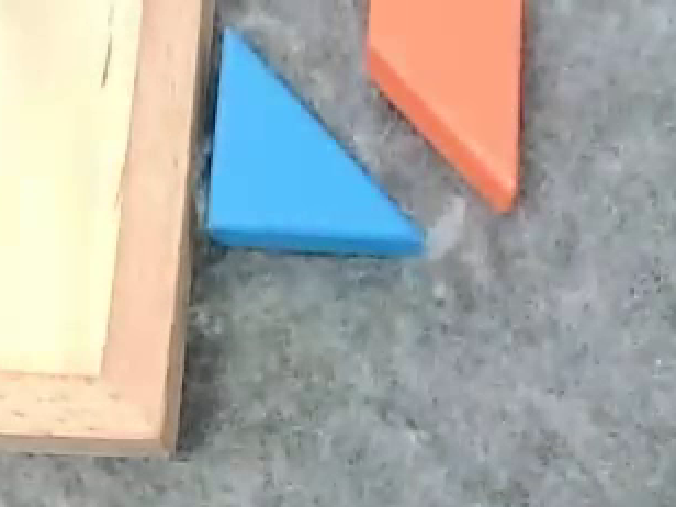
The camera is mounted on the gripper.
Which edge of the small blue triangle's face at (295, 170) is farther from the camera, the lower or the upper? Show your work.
Normal (right, down, forward): [-0.02, -0.46, -0.89]
Result: Upper
